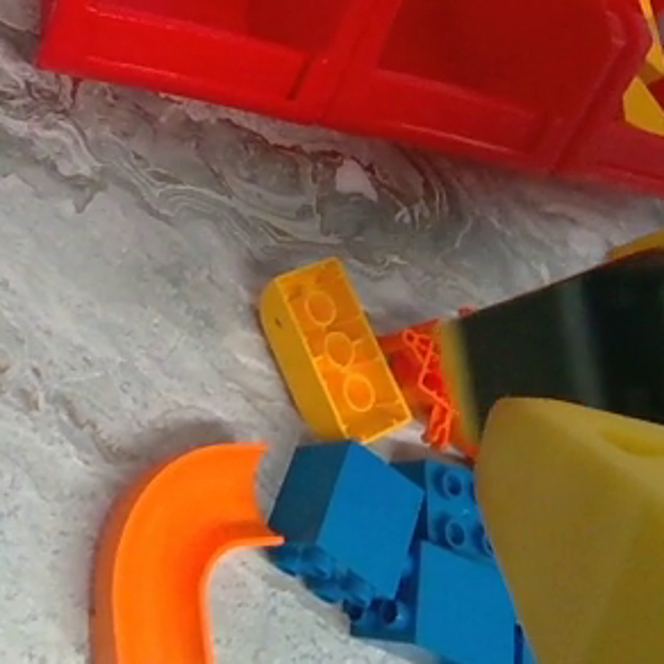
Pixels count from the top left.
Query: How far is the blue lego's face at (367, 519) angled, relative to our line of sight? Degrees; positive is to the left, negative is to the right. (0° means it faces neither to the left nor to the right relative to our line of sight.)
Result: -36
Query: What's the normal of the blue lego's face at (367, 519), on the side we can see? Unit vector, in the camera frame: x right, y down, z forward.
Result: [0.56, -0.24, -0.79]
